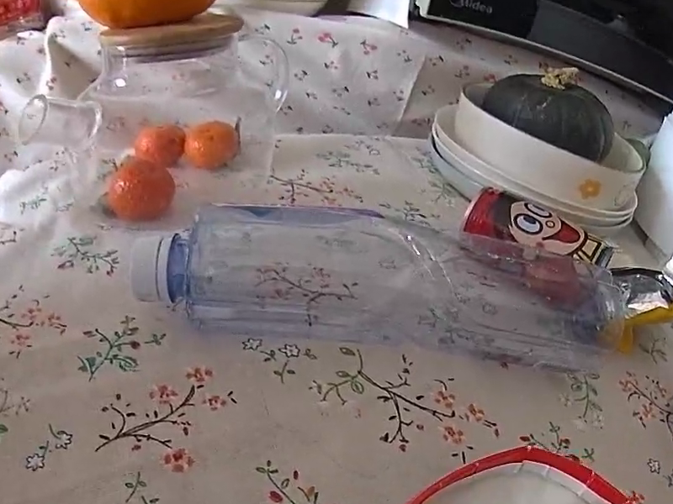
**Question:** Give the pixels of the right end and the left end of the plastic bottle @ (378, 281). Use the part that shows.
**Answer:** (621, 331) and (130, 269)

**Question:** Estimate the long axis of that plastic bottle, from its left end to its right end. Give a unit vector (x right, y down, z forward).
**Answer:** (0.98, 0.11, 0.15)

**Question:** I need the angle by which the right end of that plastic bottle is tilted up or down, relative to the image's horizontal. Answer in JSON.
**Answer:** {"direction": "down", "degrees": 7}

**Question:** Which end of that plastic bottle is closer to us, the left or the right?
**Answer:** left

